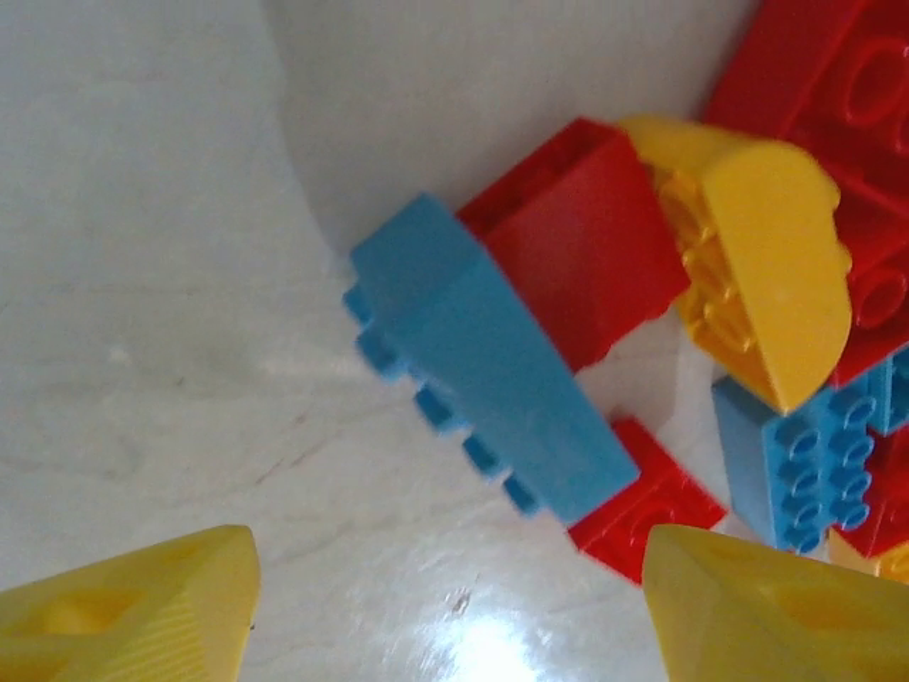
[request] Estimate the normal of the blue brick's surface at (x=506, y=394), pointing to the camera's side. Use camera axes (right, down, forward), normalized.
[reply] [0.29, 0.49, -0.82]
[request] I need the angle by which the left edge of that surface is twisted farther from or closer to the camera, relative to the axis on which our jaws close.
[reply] 16° closer
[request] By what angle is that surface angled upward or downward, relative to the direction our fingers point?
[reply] 5° down
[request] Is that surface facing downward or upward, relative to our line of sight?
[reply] Down
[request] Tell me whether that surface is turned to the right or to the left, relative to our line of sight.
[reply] Right
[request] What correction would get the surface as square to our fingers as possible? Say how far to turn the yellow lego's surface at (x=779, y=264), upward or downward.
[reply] Turn it 5° up
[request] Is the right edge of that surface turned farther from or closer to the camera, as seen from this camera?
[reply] Farther
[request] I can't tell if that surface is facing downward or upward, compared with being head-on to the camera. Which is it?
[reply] Down
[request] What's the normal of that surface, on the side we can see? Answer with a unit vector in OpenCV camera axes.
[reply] [0.27, 0.50, -0.83]
